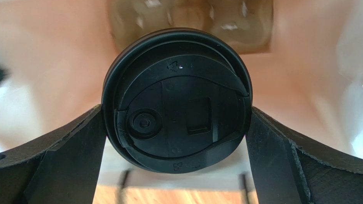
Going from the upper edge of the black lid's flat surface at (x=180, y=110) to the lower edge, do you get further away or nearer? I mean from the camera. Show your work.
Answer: Normal (right, down, forward): (0.15, 0.43, -0.89)
Result: further away
